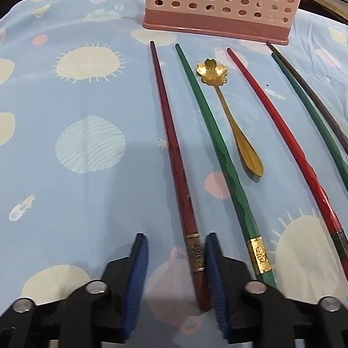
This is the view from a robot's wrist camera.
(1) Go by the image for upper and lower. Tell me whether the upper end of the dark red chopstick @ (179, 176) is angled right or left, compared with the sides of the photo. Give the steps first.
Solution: Ends: upper (151, 41); lower (206, 311)
Result: Left.
